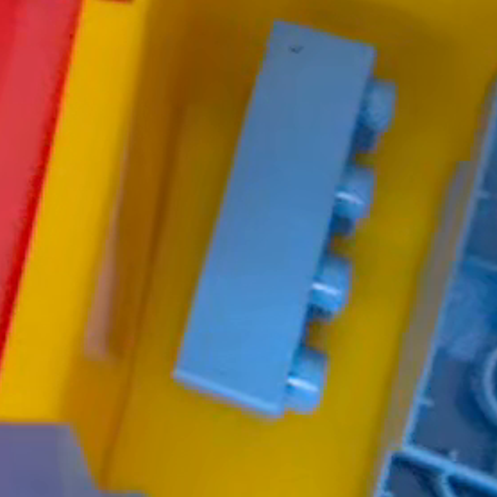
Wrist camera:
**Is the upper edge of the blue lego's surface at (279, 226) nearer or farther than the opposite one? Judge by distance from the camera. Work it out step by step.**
Normal (right, down, forward): x=-0.01, y=-0.17, z=-0.99
Result: farther

